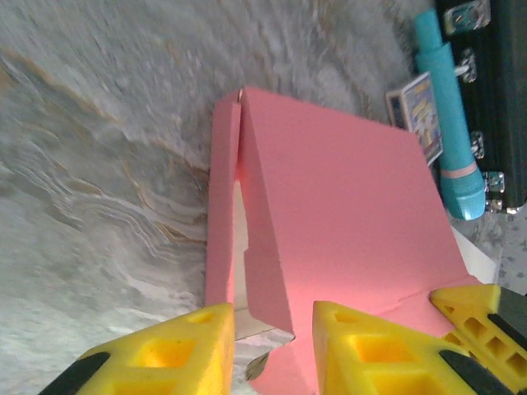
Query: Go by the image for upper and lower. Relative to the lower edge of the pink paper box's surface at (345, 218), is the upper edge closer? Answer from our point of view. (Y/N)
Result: N
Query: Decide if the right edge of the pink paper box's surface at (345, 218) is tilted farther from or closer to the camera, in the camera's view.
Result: farther
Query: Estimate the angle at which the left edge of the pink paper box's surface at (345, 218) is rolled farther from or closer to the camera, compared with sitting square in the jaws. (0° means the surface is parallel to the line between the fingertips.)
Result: 36° closer
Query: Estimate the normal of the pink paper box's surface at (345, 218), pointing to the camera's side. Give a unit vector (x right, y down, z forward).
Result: x=0.56, y=-0.35, z=-0.75
